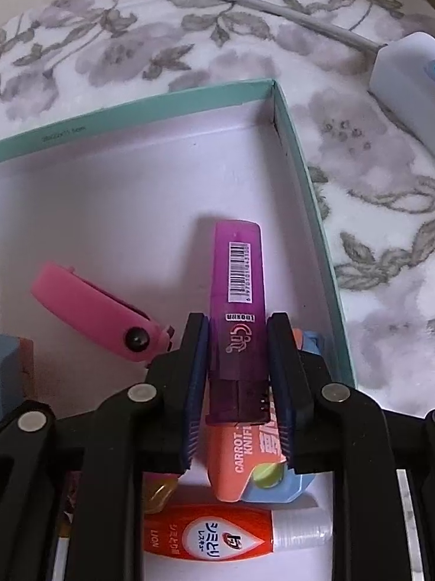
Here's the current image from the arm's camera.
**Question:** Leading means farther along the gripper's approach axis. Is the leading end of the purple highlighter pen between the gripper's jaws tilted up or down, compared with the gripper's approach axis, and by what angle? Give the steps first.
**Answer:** Ends: upper x=235, y=220; lower x=239, y=424
Axis, lower to upper (right, down, forward): (0.00, -0.92, 0.38)
Fingers: (0.04, -0.42, 0.91)
Result: up by 43°

